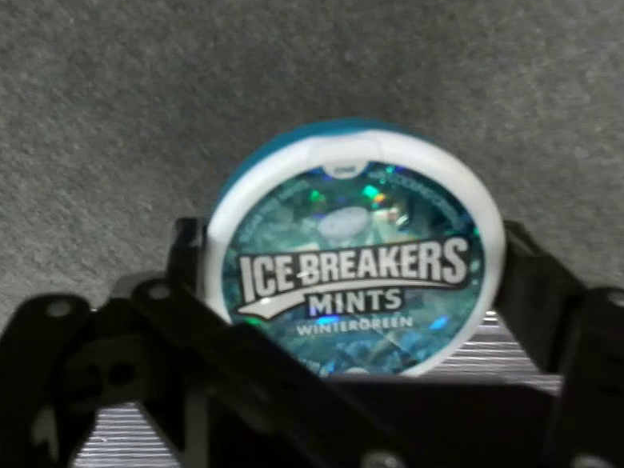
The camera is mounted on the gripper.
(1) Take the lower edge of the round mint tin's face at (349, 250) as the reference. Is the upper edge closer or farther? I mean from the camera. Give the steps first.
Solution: Normal (right, down, forward): (0.07, 0.48, -0.87)
Result: Closer
